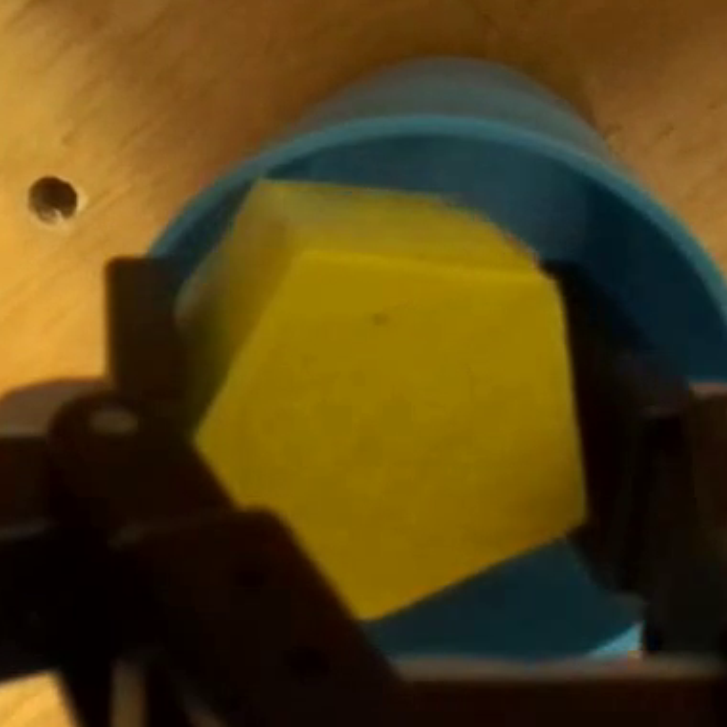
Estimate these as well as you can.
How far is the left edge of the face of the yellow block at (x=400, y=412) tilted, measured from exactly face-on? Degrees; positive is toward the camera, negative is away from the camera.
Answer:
17
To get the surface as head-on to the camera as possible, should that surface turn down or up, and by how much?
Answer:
turn it up by 19°
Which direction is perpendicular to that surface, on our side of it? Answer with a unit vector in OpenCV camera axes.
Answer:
(0.26, 0.28, -0.92)
